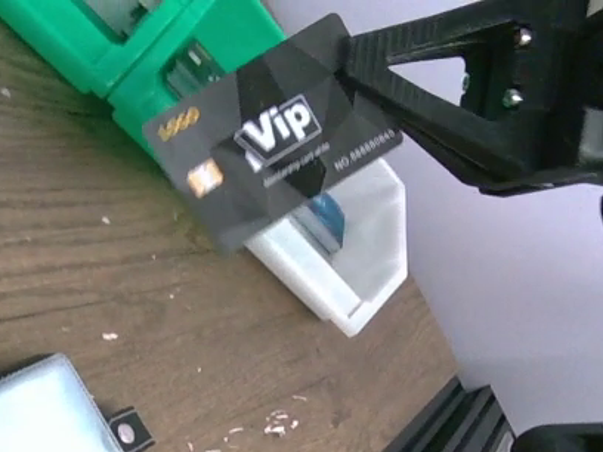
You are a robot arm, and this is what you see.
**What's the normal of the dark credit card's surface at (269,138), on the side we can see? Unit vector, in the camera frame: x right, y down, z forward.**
(0.20, -0.16, -0.97)

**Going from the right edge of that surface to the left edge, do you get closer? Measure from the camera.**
yes

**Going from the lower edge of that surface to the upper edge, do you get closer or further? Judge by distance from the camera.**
further

